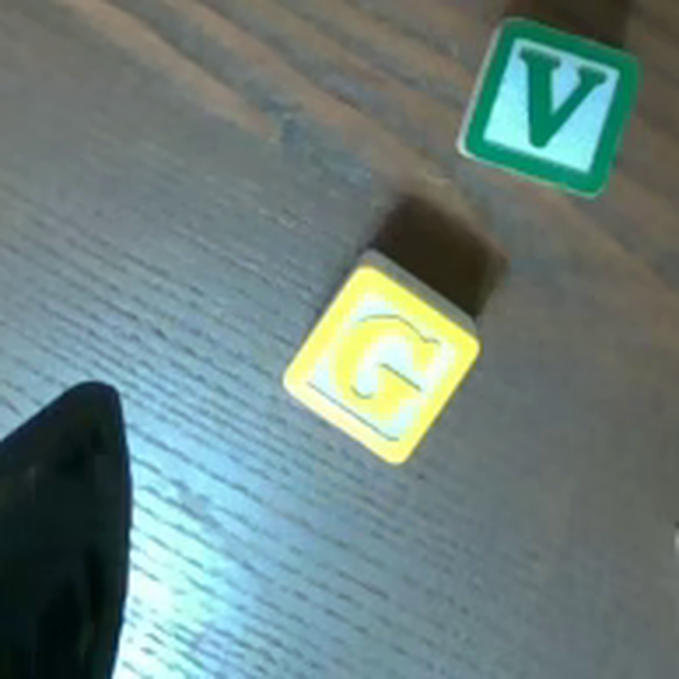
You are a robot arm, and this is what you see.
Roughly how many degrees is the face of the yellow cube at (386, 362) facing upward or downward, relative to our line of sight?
downward by 10°
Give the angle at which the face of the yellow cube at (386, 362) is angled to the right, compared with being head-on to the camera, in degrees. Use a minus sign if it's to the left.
-1
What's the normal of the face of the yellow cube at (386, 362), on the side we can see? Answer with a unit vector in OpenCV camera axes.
[-0.06, 0.16, -0.99]
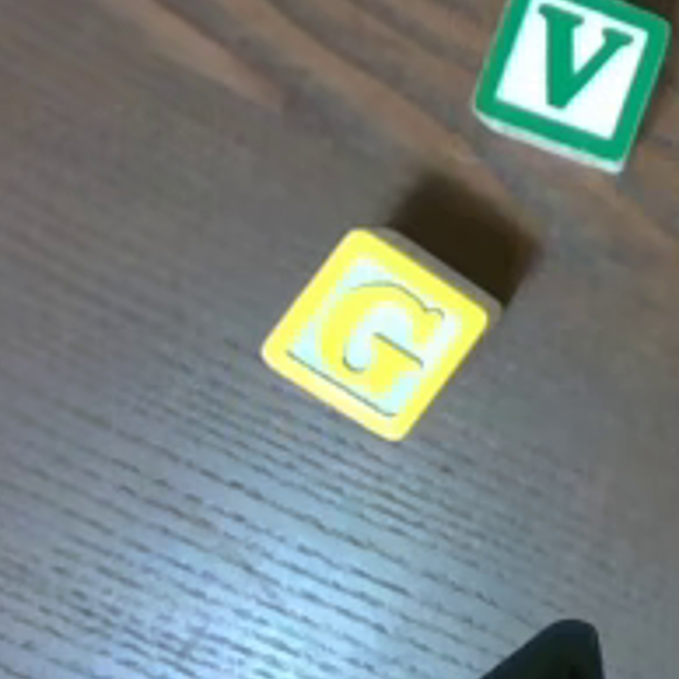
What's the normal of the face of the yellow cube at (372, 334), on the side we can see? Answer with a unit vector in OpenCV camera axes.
[-0.19, 0.07, -0.98]
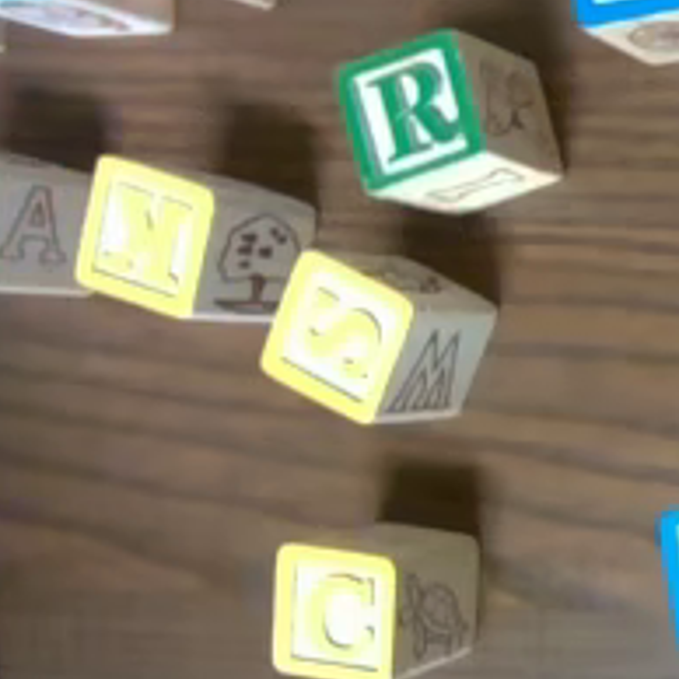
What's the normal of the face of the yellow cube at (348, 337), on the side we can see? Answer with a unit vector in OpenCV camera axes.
[-0.64, 0.01, -0.77]
